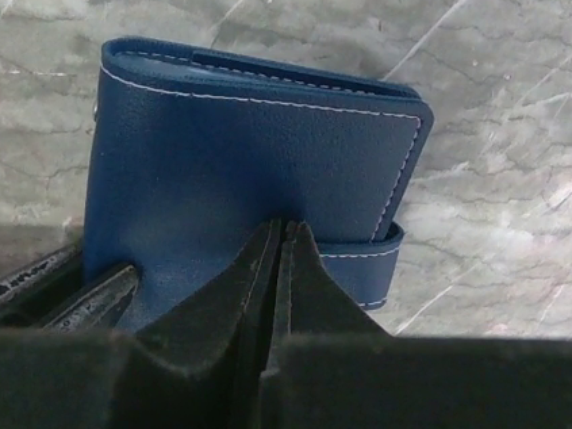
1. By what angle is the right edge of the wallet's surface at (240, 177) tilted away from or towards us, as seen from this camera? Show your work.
Normal (right, down, forward): [0.06, 0.65, -0.76]
Result: 0 degrees.
